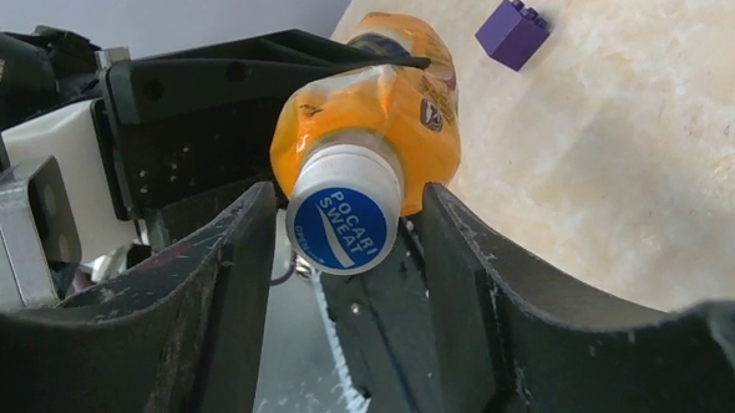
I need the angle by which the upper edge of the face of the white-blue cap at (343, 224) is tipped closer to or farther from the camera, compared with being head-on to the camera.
Closer to the camera by 27°.

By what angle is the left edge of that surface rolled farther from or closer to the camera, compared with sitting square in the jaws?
Farther from the camera by 7°.

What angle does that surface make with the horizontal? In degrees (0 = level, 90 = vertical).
63°.

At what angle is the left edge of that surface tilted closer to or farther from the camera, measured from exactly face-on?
Farther from the camera by 9°.

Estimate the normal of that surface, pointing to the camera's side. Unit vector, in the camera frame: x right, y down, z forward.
[-0.10, 0.43, -0.90]

